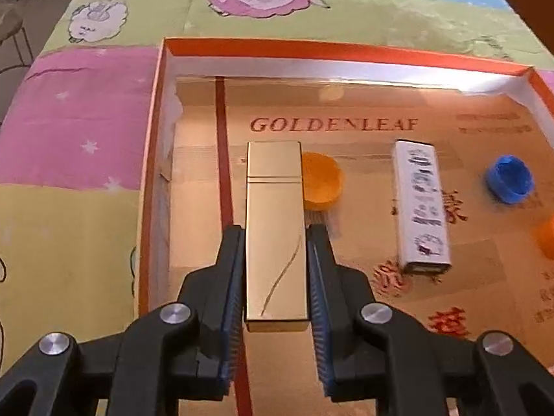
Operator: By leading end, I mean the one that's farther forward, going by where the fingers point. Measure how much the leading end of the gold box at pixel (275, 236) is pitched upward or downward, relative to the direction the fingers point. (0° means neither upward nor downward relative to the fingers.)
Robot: up by 39°
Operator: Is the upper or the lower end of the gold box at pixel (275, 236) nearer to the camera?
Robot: lower
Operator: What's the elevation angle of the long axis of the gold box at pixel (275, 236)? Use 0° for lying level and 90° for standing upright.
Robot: 7°
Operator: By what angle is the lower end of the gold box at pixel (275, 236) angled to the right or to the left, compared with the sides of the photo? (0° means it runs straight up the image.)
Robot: right by 2°
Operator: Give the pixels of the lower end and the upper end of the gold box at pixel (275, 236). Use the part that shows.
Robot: (279, 330) and (271, 141)
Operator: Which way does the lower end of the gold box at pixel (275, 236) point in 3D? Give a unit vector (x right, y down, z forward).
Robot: (0.04, 0.90, -0.43)
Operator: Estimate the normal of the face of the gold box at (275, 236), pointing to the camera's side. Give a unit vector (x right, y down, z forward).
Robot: (0.07, -0.43, -0.90)
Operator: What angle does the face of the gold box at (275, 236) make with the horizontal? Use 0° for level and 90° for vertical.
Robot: 8°
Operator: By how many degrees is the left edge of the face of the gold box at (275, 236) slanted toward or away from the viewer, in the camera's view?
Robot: toward by 4°
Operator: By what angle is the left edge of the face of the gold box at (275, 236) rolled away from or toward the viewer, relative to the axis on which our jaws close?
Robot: toward by 3°
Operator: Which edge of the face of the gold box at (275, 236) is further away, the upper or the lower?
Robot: upper
